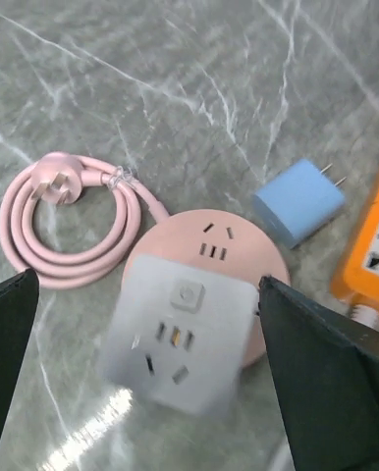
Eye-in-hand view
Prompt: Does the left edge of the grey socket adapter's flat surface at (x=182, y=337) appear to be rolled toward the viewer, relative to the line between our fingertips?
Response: No.

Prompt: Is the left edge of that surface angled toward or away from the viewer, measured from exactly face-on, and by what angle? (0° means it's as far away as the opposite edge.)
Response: Away from the viewer by 6 degrees.

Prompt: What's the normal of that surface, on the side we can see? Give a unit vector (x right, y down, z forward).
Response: (-0.08, -0.31, -0.95)

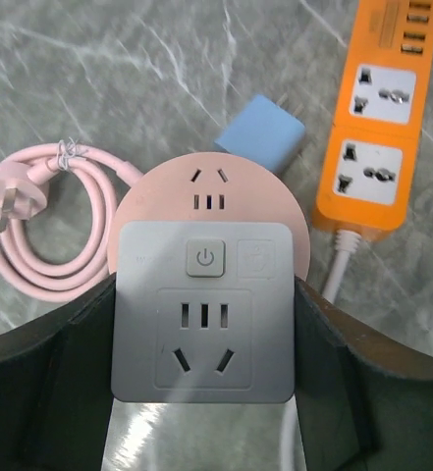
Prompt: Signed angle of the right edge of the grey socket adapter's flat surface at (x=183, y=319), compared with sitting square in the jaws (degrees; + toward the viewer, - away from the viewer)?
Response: -2

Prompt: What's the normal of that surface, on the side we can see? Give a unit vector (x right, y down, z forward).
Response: (0.01, -0.23, -0.97)

